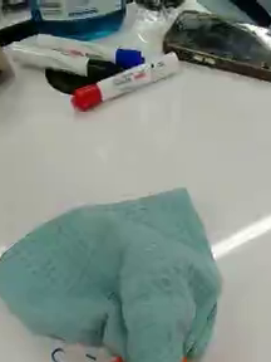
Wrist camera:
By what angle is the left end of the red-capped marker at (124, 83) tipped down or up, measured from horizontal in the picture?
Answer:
down by 21°
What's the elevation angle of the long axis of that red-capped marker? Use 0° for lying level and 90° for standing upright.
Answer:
1°
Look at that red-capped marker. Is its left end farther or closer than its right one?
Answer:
closer
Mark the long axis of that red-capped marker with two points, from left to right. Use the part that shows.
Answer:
(72, 103) and (178, 61)
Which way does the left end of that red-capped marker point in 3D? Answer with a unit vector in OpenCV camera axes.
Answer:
x=-0.87, y=0.38, z=-0.32
